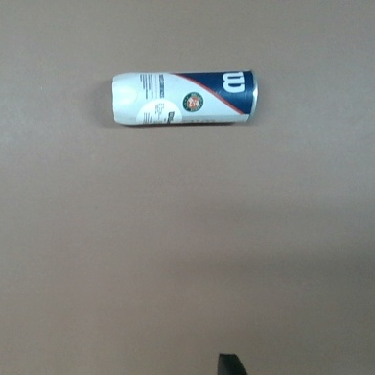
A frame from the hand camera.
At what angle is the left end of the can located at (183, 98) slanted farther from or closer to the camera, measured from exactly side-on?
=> 7° closer.
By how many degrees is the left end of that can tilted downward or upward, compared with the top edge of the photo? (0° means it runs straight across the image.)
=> 1° down.
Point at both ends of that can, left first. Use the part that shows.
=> (112, 100) and (257, 96)
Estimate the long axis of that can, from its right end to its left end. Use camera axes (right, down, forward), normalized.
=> (-0.99, 0.01, -0.14)
